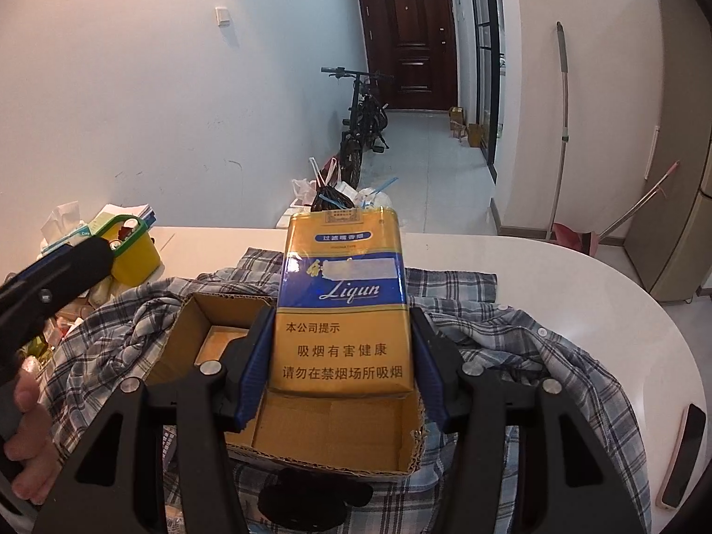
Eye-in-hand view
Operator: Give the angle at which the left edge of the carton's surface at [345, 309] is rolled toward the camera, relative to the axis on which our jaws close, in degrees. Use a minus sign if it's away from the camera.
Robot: -6
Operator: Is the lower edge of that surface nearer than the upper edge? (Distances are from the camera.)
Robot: yes
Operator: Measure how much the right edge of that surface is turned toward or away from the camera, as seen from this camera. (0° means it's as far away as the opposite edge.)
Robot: 4° toward
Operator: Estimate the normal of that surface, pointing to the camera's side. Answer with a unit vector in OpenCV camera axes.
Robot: [-0.04, -0.54, -0.84]
